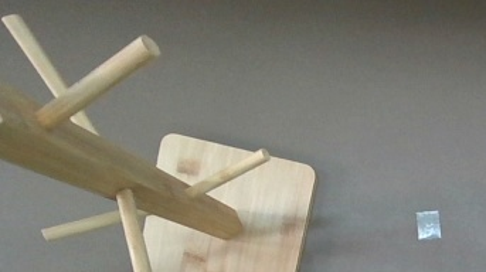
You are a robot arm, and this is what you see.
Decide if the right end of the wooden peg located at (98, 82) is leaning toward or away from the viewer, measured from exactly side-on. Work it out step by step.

Ends: right (154, 42); left (39, 123)
Axis, left to right (right, down, forward): x=0.74, y=-0.47, z=-0.49
Result: toward

